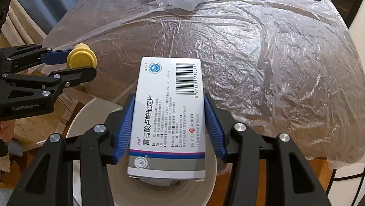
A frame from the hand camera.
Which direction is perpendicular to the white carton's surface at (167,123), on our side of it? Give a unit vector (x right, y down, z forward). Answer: [0.08, -0.40, -0.91]
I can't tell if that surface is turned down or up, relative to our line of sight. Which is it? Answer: Up
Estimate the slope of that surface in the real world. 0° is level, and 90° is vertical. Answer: 11°
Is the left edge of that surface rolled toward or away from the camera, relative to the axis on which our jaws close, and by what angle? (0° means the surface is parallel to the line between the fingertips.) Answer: 0°
